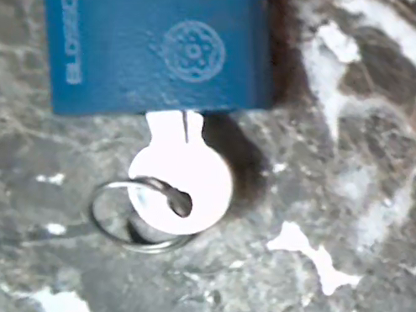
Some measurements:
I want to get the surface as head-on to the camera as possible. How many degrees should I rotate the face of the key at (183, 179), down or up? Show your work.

Normal (right, down, forward): [-0.46, 0.05, -0.89]
Result: Turn it up by 5 degrees

